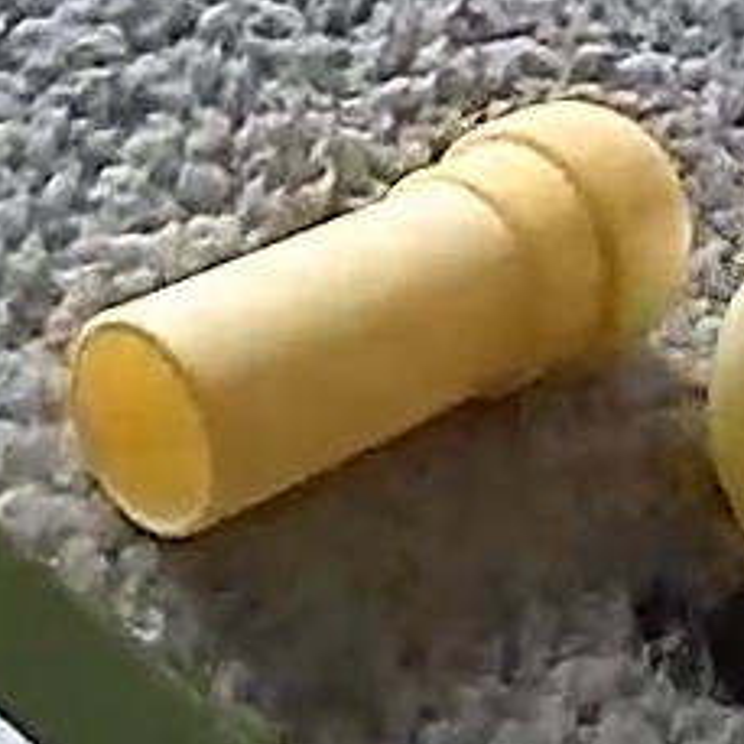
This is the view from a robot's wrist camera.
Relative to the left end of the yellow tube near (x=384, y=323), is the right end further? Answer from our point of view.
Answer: yes
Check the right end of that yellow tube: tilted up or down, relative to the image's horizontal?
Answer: up
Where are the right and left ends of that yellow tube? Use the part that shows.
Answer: (x=679, y=182) and (x=84, y=459)
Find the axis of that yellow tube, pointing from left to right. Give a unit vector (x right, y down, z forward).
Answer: (0.74, -0.34, 0.58)
